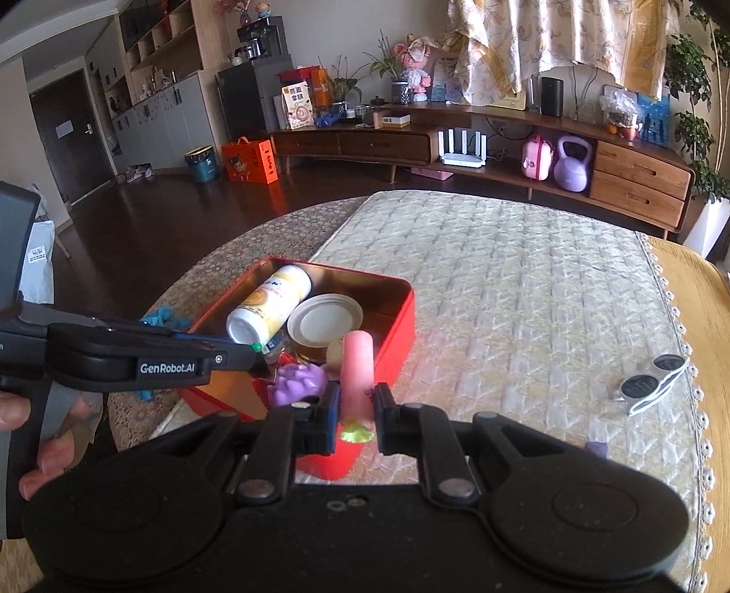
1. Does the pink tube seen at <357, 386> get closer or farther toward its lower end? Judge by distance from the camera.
closer
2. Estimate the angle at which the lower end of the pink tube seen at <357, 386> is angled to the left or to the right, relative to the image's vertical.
0 deg
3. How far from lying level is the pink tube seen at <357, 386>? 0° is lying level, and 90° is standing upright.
4 deg
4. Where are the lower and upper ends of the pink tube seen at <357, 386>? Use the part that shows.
<357, 442> and <357, 330>
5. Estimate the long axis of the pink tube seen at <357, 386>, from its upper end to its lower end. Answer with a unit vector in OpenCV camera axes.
x=0.02, y=0.58, z=-0.82
